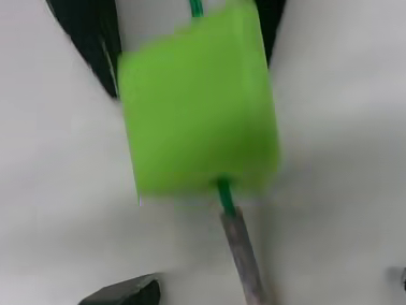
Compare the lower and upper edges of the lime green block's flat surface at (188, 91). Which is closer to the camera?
the lower edge
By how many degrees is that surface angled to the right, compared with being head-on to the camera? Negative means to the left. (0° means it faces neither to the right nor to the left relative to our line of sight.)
-25
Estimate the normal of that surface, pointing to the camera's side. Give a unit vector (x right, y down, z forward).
[-0.38, -0.13, -0.91]
